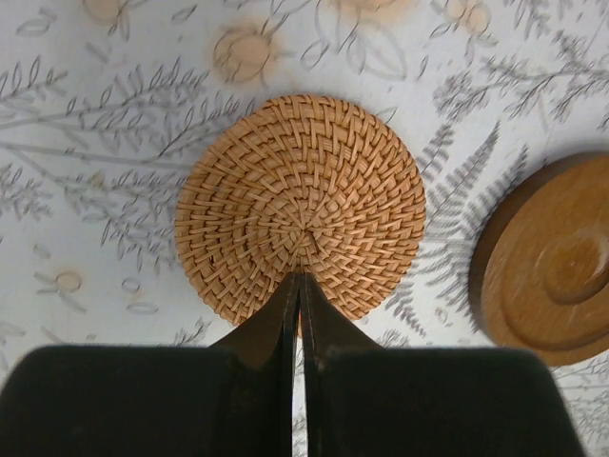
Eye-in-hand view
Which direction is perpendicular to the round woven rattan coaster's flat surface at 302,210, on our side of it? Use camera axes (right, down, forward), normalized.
(0.17, 0.24, -0.95)
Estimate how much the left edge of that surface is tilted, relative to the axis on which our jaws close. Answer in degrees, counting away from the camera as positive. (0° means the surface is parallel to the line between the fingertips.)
-10
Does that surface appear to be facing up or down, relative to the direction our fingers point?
up
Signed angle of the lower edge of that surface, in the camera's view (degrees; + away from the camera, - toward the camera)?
12
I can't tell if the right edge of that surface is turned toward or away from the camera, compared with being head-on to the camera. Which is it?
away from the camera
